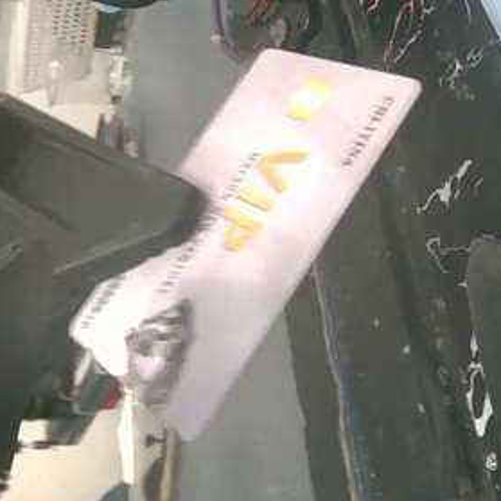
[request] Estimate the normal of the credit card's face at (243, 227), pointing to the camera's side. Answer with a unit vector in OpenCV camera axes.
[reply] x=-0.55, y=-0.40, z=-0.73
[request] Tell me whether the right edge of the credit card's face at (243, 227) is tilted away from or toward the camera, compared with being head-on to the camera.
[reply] Toward.
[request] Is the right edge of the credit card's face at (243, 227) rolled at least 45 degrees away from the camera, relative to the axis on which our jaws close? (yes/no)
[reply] No.
